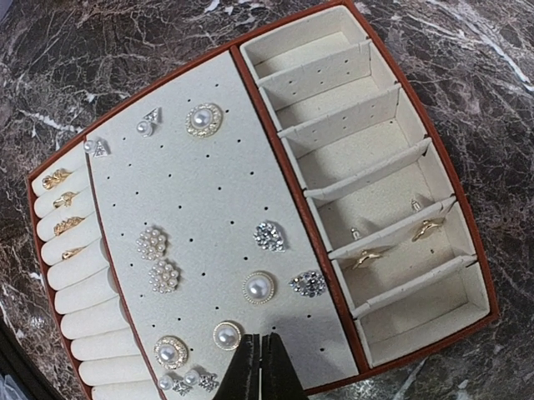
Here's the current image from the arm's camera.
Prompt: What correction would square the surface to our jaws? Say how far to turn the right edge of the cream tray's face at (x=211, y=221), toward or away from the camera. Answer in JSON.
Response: {"turn": "away", "degrees": 13}

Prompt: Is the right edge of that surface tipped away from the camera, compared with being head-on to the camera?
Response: no

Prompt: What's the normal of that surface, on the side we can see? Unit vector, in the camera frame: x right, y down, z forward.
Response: (-0.20, -0.10, -0.97)

